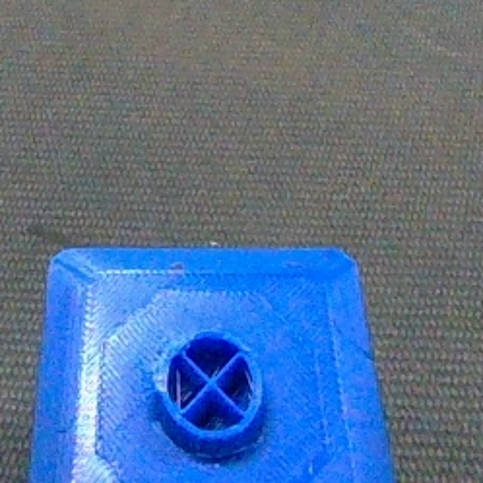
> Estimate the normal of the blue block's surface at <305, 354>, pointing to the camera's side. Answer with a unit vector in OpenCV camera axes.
[0.15, -0.51, -0.85]
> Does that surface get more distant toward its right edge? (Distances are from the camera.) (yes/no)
Yes.
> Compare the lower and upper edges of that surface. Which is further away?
The upper edge.
